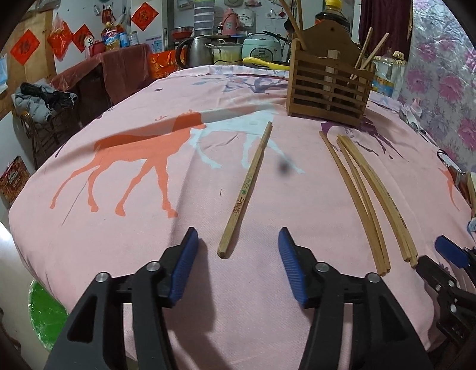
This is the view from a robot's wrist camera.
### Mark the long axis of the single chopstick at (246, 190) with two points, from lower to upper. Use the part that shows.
(220, 257) and (271, 121)

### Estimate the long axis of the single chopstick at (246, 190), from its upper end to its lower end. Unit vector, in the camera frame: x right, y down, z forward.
(-0.28, 0.66, -0.70)

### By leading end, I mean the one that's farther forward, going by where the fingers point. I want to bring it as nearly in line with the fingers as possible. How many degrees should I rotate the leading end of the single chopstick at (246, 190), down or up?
turn it down by 28 degrees

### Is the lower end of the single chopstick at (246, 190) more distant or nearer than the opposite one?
nearer

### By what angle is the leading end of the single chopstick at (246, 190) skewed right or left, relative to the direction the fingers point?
right by 19 degrees

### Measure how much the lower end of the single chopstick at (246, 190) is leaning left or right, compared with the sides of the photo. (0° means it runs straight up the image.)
left by 20 degrees

